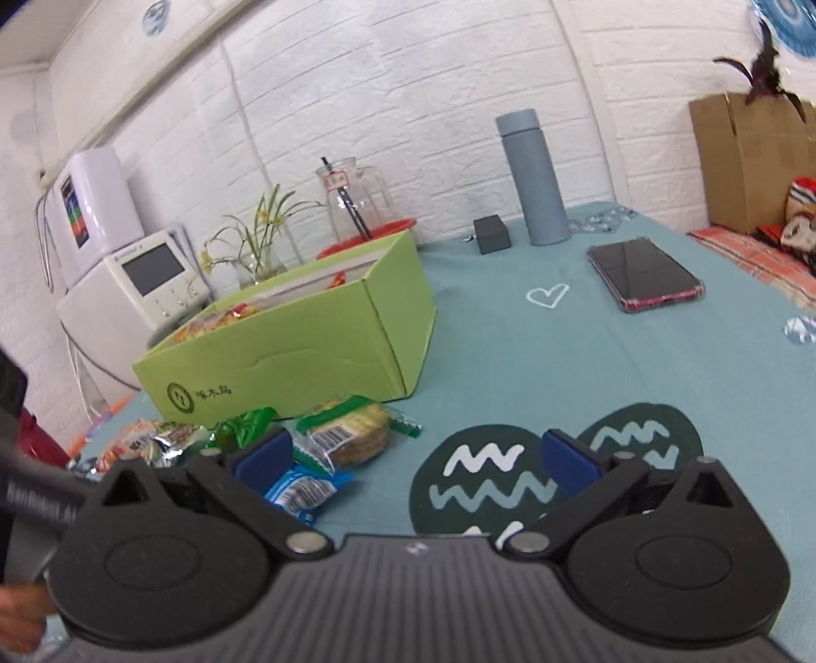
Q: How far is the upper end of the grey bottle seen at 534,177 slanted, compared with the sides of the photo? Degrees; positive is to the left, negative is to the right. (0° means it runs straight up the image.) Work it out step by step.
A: Ends: upper 512,112; lower 553,243
Result: 17
